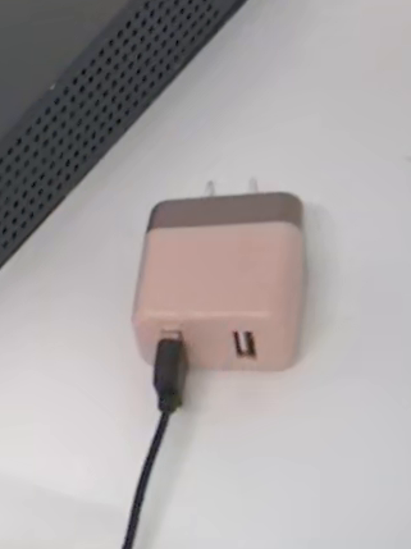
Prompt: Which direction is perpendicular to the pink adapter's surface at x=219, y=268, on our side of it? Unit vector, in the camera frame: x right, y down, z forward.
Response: (-0.10, -0.61, -0.78)

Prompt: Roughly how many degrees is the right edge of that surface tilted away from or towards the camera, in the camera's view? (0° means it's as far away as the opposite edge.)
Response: 7 degrees towards the camera

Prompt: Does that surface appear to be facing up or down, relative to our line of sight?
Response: up

